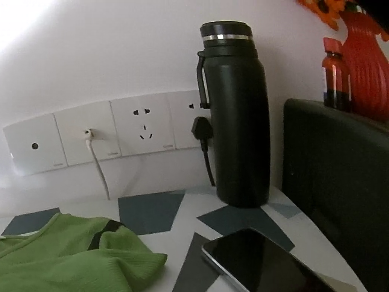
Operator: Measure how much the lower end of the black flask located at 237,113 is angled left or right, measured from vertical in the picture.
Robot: 8° right.
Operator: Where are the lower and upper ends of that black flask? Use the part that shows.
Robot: 244,207 and 217,21
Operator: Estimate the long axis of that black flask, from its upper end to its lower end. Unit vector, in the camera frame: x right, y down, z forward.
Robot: [0.11, 0.97, 0.22]
